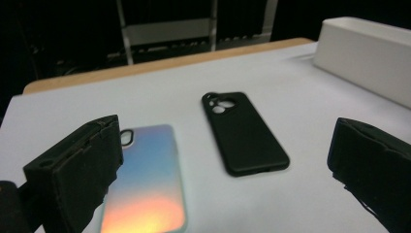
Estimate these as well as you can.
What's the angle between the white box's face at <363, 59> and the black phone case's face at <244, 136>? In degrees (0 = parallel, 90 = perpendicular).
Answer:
87 degrees
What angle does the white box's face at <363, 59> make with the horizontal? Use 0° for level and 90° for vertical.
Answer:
87 degrees
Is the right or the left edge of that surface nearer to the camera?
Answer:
The right edge
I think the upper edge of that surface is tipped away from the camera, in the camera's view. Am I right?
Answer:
No
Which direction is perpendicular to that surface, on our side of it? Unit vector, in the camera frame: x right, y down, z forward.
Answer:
(-0.87, 0.31, -0.38)
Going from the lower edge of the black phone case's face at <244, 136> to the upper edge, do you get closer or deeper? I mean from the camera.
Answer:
Deeper
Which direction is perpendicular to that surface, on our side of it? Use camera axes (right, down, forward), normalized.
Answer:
(0.03, -0.79, -0.61)
